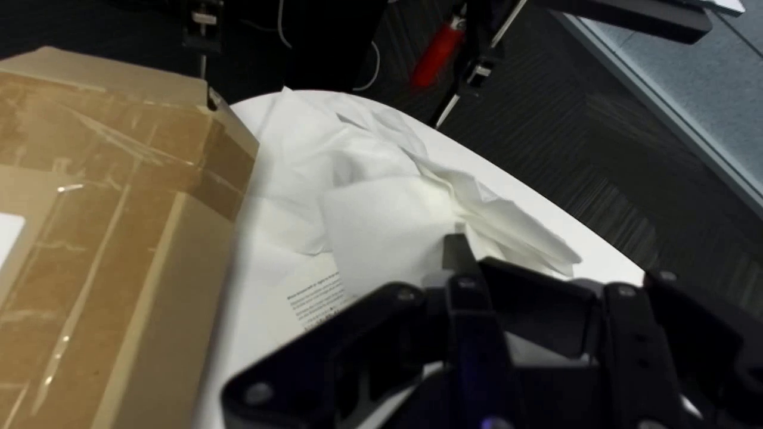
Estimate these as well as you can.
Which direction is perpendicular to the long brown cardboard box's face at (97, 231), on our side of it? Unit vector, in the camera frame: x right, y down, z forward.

[0.28, -0.46, -0.84]

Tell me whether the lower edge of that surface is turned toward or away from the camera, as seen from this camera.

Toward the camera

